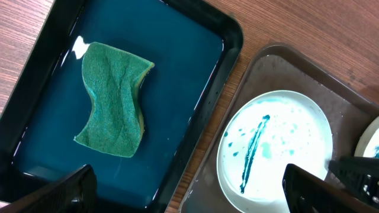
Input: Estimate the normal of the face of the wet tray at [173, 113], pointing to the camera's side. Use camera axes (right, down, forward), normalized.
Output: x=0.22, y=0.10, z=-0.97
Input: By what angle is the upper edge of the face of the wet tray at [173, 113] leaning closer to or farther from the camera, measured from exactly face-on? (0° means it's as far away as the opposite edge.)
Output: 8° closer to the camera
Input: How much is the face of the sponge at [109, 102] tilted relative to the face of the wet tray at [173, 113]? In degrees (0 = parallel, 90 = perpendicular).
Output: 2°
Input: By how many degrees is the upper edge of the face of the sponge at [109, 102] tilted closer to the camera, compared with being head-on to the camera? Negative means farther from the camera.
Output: 7
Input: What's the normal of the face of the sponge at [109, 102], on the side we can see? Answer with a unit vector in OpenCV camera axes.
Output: x=0.21, y=0.14, z=-0.97
